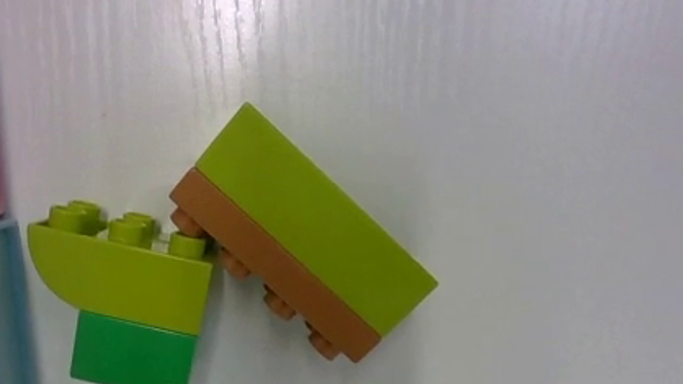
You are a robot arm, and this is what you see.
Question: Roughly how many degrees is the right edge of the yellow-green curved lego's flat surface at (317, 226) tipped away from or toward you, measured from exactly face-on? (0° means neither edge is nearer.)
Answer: 4 degrees away

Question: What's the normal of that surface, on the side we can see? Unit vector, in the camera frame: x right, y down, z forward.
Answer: x=0.11, y=0.06, z=-0.99

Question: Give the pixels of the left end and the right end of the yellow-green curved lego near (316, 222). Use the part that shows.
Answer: (221, 131) and (409, 312)

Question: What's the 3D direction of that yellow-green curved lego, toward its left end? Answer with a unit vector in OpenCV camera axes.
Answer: x=-0.71, y=-0.69, z=-0.12

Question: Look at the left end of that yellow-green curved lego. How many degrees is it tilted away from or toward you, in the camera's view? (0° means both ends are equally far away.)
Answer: 7 degrees toward

